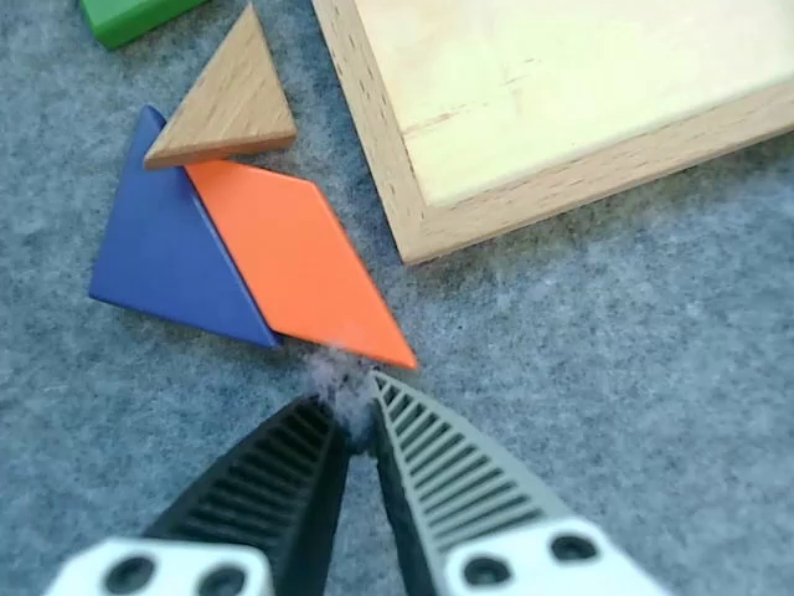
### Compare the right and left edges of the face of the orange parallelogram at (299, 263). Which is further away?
Left.

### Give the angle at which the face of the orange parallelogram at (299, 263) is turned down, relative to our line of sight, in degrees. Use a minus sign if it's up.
-7

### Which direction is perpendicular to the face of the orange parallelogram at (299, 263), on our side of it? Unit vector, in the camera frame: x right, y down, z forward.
[-0.08, -0.06, -1.00]

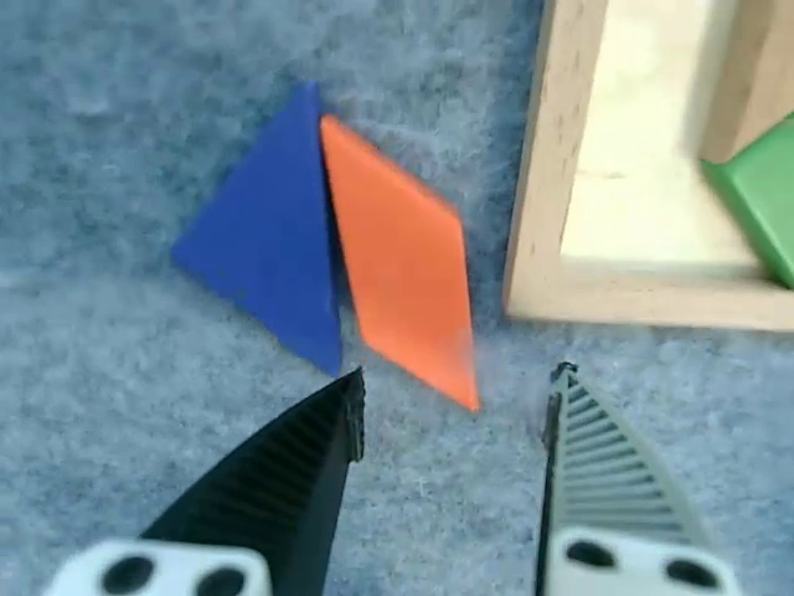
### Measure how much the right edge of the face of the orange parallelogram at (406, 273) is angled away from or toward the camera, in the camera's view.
0 degrees.

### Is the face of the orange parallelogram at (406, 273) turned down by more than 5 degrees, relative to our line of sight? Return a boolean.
True

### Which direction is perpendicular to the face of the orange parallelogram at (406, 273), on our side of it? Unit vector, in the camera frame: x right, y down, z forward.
[-0.01, 0.44, -0.90]

